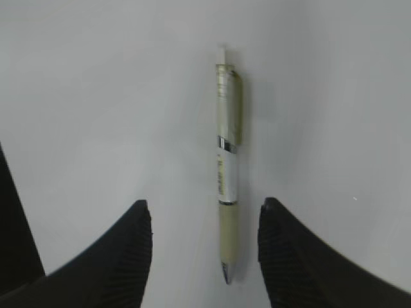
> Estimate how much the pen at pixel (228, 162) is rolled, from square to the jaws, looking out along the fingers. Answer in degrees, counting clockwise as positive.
0
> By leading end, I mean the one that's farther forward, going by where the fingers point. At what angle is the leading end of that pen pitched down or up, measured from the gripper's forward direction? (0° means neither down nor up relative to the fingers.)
up by 71°
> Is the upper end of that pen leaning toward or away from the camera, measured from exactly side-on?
toward
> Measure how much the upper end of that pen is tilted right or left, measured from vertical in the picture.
right by 1°
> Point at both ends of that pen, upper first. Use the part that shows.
(229, 47) and (227, 283)
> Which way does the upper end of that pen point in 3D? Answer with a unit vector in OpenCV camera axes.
[0.00, -0.99, -0.13]
